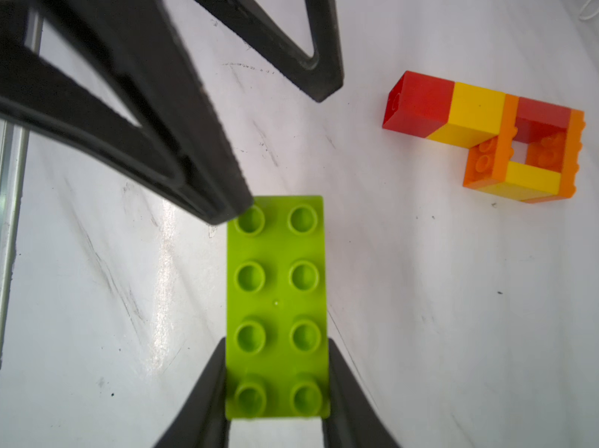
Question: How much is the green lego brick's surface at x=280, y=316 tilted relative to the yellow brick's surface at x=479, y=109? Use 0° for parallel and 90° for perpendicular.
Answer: 4°.

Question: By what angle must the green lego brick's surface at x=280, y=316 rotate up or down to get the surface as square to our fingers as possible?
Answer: Turn it 34° down.

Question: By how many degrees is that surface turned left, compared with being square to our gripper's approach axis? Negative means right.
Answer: 3

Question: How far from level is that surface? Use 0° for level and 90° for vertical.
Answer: 2°.

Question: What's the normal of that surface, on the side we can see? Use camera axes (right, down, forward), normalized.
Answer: [0.05, -0.10, -0.99]

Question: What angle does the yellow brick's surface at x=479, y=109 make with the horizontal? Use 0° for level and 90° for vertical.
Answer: 2°.

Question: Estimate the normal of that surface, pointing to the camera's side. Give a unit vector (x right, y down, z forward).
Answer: [0.06, -0.04, -1.00]

